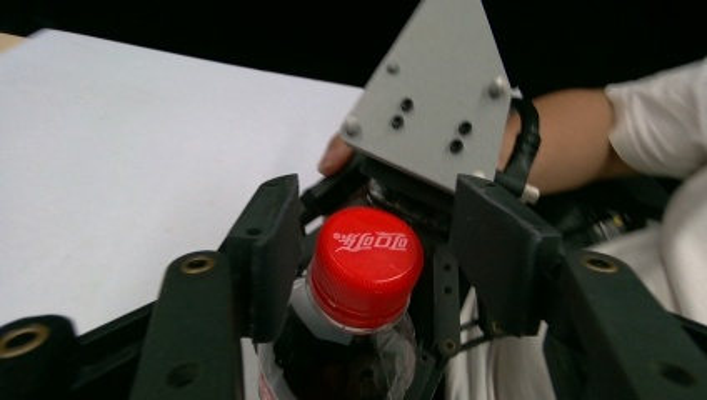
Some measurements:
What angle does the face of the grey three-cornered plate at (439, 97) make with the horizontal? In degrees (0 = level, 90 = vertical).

48 degrees

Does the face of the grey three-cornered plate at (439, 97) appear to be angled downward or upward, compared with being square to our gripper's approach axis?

up

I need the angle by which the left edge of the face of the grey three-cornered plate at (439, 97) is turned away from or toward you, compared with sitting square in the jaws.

away by 3 degrees

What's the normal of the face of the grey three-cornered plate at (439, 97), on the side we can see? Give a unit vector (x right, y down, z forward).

x=-0.05, y=0.07, z=-1.00

